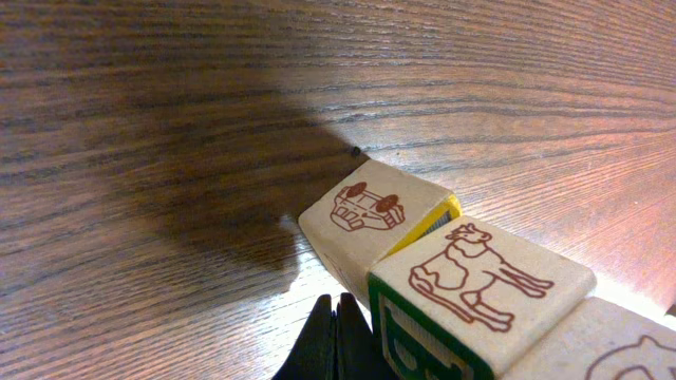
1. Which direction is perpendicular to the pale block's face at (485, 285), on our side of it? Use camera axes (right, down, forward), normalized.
[-0.12, -0.85, -0.51]
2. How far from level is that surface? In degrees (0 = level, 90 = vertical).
86°
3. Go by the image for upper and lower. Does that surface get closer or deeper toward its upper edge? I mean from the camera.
deeper
